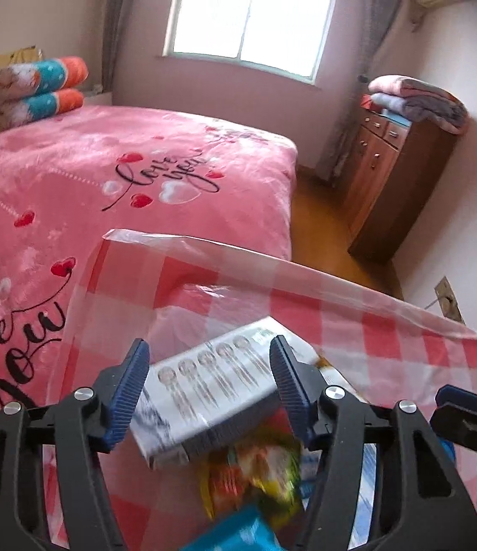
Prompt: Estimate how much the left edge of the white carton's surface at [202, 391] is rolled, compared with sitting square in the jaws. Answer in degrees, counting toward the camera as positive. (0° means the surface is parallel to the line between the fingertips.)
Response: 1

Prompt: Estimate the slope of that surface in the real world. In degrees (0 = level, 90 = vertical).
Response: 12 degrees

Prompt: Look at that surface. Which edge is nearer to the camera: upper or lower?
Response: The lower edge

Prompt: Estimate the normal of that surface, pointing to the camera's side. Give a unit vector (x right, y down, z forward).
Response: [0.09, -0.81, -0.58]

